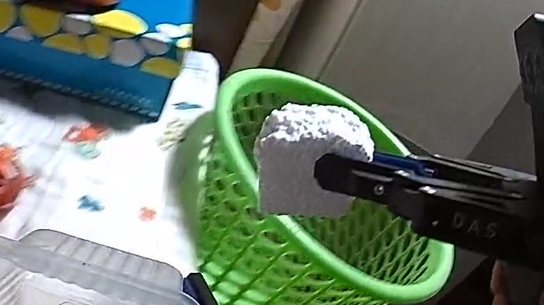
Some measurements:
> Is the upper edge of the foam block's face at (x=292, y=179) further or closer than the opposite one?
Closer.
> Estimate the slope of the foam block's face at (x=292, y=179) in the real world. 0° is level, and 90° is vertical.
85 degrees.
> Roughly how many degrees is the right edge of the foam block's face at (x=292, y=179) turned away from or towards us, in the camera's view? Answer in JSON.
{"direction": "away", "degrees": 6}
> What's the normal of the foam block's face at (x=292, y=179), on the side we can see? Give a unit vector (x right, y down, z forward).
(0.05, 0.69, -0.72)
